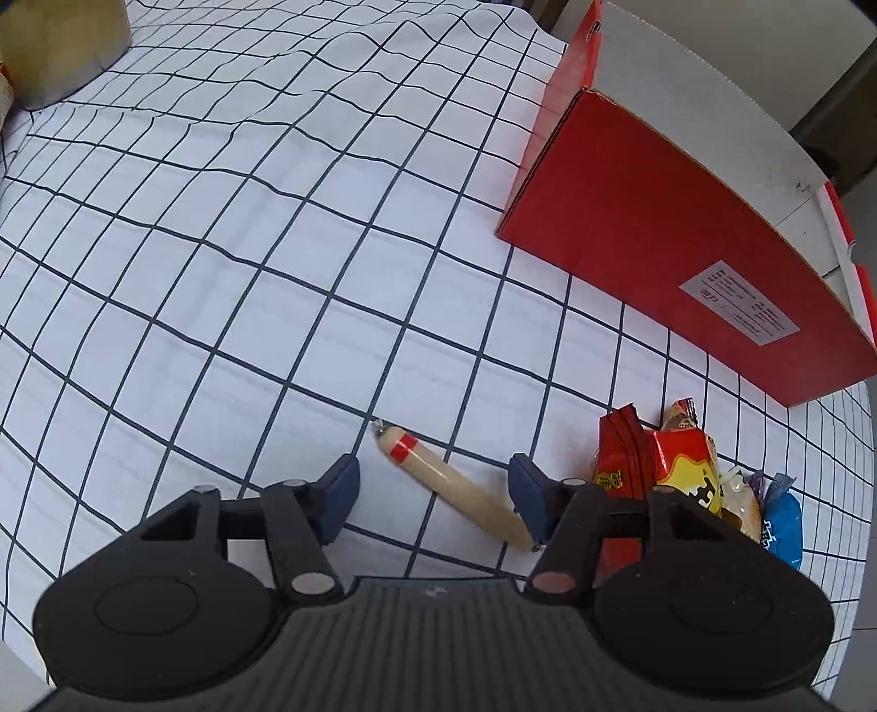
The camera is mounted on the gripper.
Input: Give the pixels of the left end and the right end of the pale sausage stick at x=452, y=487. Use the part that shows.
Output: x=373, y=423 and x=534, y=547
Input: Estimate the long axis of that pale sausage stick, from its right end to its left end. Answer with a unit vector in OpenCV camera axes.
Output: x=-0.76, y=-0.64, z=-0.05
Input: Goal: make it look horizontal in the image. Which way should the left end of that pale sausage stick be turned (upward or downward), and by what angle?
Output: turn it 37 degrees down
